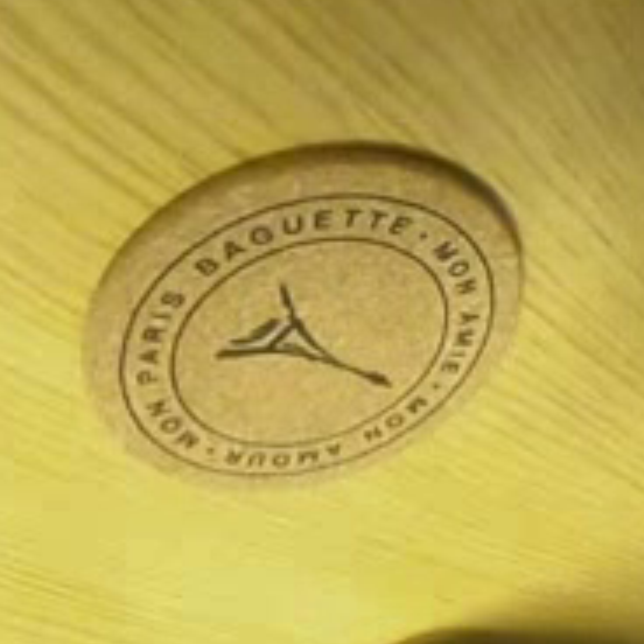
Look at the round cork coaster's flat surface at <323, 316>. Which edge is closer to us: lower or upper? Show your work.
Normal (right, down, forward): x=0.26, y=0.71, z=-0.65
Result: upper

